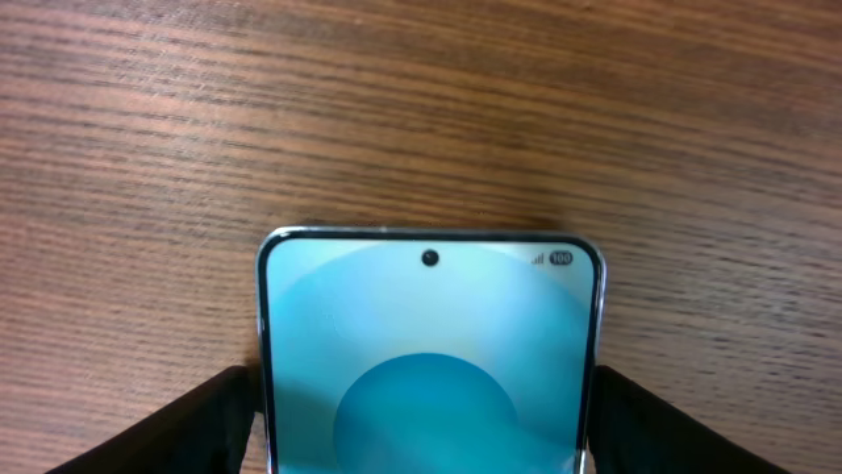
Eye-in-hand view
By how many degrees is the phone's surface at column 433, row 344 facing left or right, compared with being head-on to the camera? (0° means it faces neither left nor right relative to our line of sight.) right by 2 deg
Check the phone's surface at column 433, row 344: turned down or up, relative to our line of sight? down
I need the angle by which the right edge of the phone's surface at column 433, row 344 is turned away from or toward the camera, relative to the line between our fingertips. 0 deg
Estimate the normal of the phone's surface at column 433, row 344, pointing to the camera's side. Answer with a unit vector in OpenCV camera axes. x=0.00, y=0.22, z=-0.98
